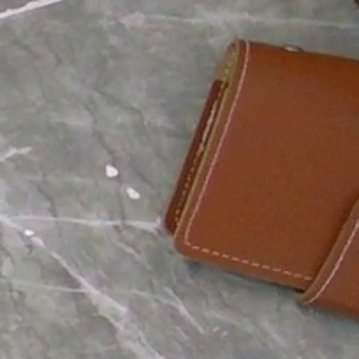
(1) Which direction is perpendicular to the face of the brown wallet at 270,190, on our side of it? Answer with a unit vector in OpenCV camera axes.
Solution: [0.32, -0.20, -0.93]
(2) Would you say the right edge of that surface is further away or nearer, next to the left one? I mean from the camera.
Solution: further away
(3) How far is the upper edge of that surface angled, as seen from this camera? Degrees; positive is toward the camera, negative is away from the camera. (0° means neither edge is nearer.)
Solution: -11
